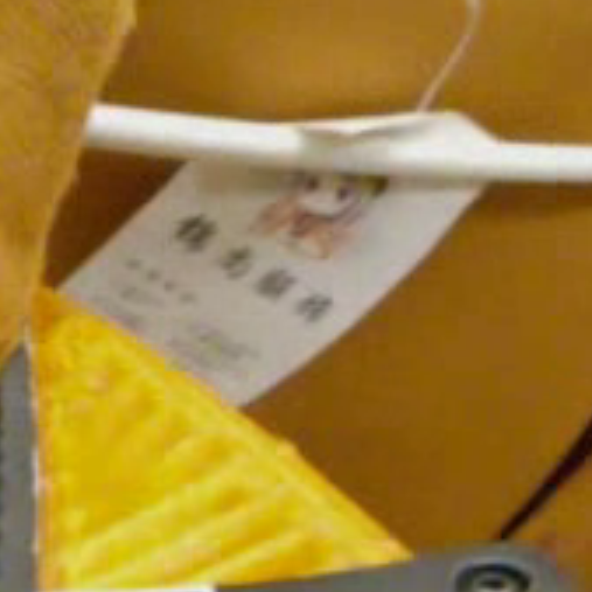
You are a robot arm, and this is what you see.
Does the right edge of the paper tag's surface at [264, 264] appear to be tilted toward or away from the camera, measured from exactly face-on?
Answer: Away.
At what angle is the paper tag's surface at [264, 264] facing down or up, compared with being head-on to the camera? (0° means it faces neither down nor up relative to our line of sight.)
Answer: Down by 26 deg.
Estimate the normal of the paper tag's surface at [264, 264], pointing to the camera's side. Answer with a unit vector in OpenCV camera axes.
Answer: (0.20, 0.46, -0.86)
